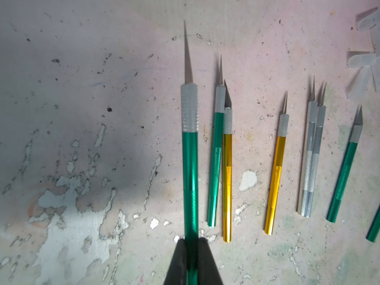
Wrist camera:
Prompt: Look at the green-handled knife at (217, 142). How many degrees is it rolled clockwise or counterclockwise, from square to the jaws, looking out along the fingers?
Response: 4° clockwise

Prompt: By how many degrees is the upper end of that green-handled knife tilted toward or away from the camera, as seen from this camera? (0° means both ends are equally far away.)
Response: 8° toward the camera

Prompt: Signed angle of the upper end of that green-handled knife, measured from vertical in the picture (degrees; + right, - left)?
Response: 4

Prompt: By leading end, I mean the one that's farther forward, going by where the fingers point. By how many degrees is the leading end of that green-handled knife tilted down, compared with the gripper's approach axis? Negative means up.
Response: -71

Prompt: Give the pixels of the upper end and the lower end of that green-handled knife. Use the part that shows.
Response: (223, 56) and (210, 227)

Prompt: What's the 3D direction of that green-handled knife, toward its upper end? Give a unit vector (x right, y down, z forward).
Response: [0.06, -0.99, -0.12]

